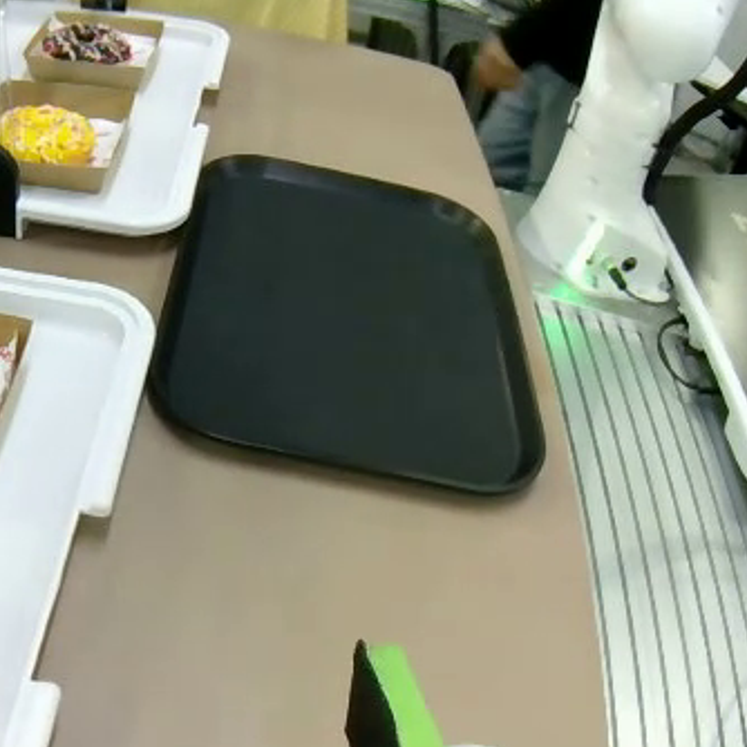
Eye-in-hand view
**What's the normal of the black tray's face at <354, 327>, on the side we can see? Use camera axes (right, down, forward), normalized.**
[0.29, -0.71, -0.64]

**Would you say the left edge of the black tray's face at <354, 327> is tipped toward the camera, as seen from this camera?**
yes

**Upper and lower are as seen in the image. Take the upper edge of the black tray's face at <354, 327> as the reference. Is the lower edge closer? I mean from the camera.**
yes

